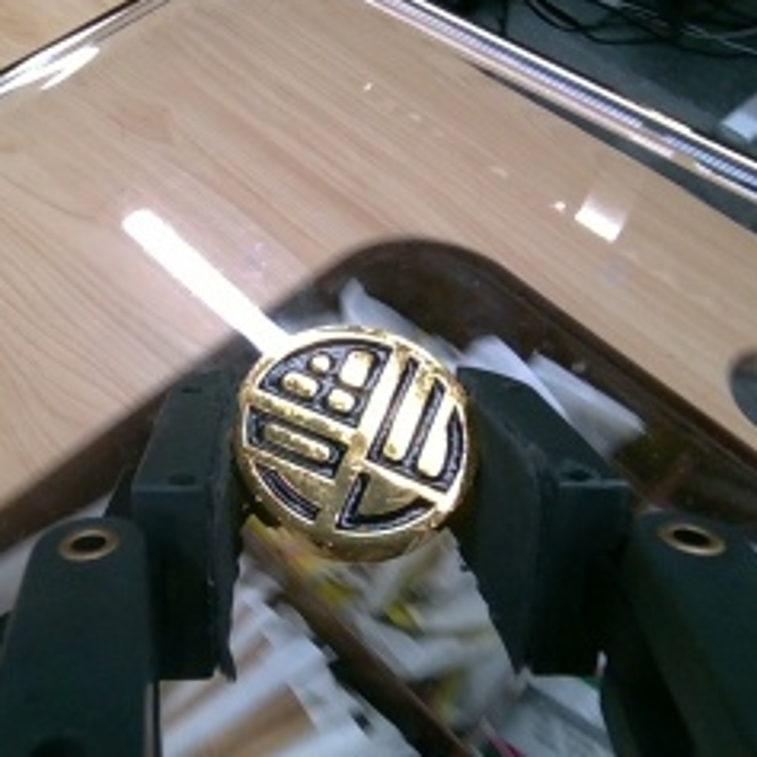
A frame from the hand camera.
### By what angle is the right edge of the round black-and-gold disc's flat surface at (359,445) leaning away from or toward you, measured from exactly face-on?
5° away from me

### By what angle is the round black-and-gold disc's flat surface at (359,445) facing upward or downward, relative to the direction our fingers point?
40° upward

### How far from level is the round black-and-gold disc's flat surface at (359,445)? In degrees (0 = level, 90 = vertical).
10°

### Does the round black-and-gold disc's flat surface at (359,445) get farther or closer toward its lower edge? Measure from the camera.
closer

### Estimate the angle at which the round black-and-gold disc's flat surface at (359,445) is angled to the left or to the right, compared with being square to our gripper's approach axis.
2° to the left

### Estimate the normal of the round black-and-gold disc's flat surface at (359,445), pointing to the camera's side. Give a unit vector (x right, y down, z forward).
x=0.11, y=-0.39, z=-0.91

